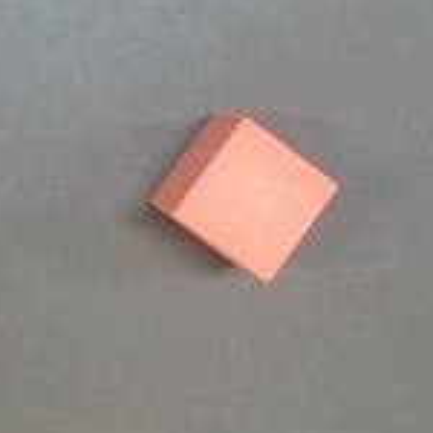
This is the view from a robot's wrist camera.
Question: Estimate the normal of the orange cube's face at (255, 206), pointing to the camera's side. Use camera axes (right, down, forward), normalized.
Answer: (0.19, 0.10, -0.98)

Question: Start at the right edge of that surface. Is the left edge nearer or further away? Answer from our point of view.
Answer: nearer

